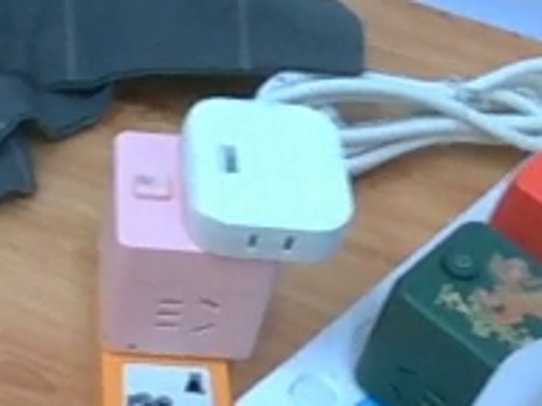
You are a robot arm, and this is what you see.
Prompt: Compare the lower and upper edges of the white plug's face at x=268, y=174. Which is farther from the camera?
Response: Upper

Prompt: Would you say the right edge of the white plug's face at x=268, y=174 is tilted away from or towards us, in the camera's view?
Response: Away

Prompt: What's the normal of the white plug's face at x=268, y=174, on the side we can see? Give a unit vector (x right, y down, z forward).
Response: (0.16, -0.70, -0.70)

